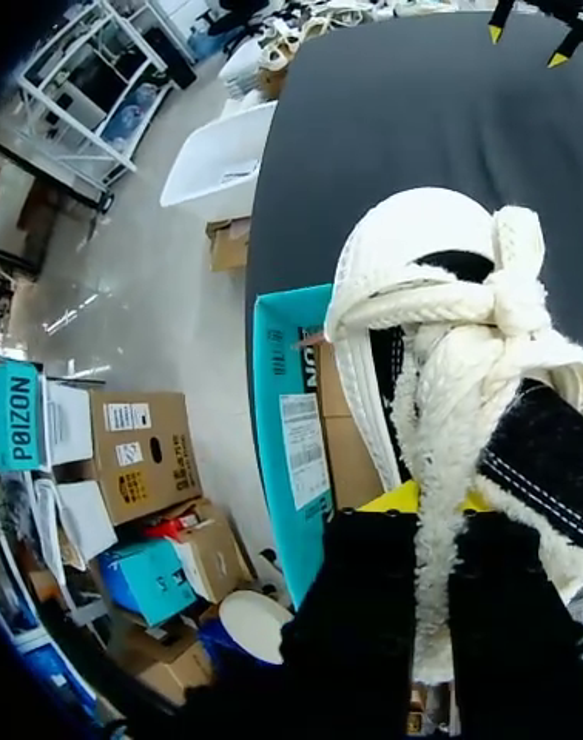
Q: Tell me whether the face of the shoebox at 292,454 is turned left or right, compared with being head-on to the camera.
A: right
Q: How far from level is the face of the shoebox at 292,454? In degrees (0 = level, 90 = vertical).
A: 88°
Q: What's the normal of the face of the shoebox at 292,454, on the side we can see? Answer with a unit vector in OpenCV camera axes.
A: x=0.86, y=-0.10, z=-0.51
